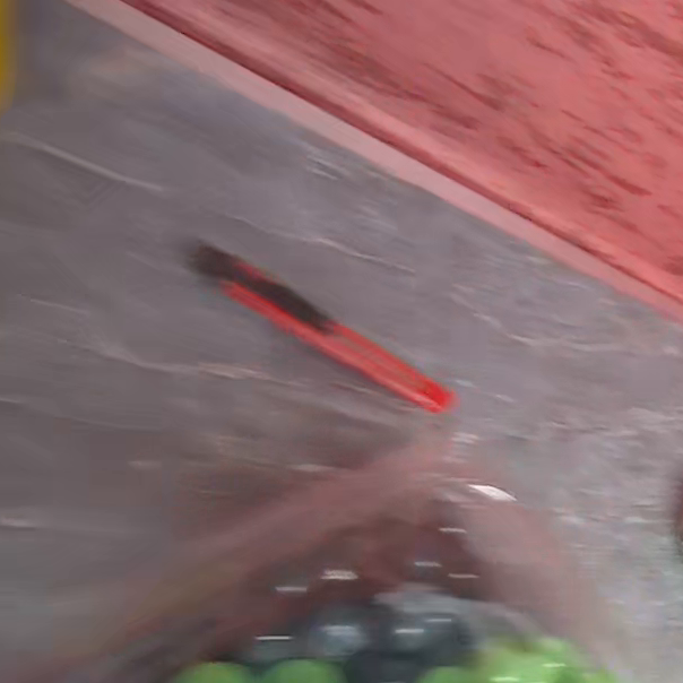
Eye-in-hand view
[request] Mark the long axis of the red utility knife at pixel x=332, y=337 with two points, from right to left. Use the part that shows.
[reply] x=448, y=407 and x=193, y=252
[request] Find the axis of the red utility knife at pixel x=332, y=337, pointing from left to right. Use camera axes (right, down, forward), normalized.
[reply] [0.87, 0.48, 0.11]
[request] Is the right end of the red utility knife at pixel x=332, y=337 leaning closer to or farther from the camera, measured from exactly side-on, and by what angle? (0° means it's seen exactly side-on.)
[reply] farther by 6°
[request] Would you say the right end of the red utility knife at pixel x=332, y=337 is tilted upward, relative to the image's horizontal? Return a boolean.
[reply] false
